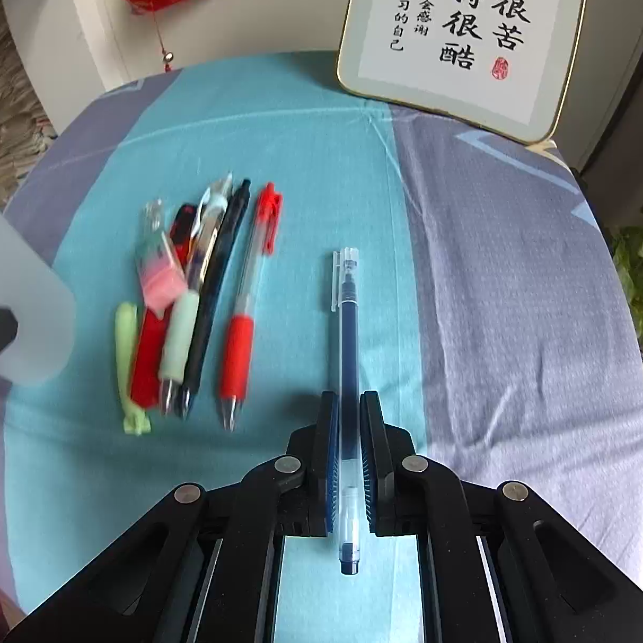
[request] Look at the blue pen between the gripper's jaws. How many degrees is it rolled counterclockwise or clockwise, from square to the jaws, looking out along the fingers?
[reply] CCW by 2 deg
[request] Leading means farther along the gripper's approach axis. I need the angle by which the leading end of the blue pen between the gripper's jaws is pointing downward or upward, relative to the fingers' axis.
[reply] up by 50 deg
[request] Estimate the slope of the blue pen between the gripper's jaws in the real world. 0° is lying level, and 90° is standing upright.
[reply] 0 deg
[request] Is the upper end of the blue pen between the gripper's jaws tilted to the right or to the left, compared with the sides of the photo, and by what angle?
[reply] left by 1 deg
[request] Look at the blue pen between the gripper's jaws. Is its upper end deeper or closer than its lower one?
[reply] deeper
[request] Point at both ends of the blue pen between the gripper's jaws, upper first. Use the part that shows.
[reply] (x=345, y=247) and (x=352, y=574)
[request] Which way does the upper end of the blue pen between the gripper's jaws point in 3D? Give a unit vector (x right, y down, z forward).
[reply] x=0.01, y=-0.91, z=0.41
